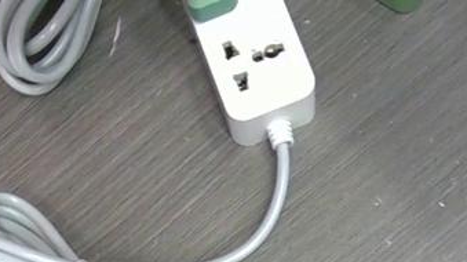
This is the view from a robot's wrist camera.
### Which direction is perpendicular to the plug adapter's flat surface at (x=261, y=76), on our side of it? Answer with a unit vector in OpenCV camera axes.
(-0.11, -0.41, -0.90)

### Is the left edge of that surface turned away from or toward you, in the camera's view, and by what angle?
5° away

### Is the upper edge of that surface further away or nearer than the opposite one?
Further away

